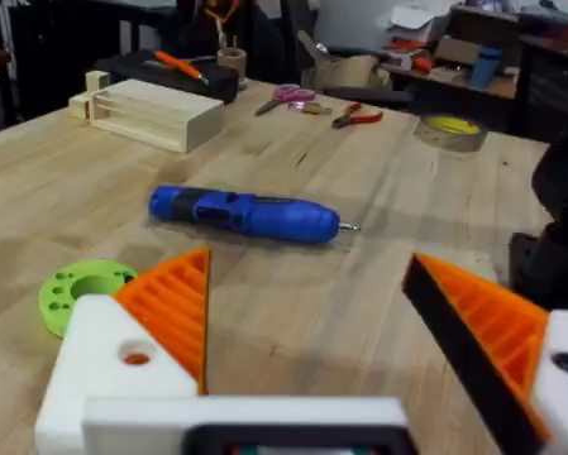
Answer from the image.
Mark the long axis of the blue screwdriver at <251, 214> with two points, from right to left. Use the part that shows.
<358, 232> and <150, 198>

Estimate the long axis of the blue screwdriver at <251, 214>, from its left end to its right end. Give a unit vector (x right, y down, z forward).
x=0.99, y=0.17, z=-0.01

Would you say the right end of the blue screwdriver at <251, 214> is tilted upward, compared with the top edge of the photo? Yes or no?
No

